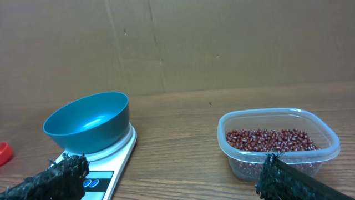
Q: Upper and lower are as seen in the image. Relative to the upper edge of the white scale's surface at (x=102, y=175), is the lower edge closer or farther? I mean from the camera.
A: closer
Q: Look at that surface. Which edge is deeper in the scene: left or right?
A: left
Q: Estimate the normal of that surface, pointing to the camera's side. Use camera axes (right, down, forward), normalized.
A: [-0.14, -0.83, -0.54]
